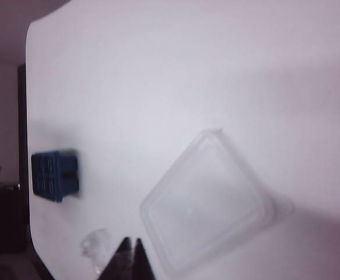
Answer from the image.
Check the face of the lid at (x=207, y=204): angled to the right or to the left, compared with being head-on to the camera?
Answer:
left
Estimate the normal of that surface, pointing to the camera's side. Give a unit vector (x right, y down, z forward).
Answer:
x=-0.75, y=0.03, z=-0.66
